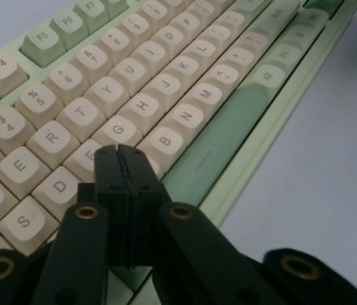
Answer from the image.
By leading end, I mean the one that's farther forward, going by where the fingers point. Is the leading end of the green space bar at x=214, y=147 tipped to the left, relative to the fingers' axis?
no
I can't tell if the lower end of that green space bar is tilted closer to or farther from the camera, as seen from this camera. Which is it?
closer
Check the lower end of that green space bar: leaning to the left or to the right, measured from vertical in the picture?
left
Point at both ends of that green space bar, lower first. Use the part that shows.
x=172, y=199 and x=260, y=89
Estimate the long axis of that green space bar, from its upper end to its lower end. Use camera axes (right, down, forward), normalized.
(-0.52, 0.63, -0.58)
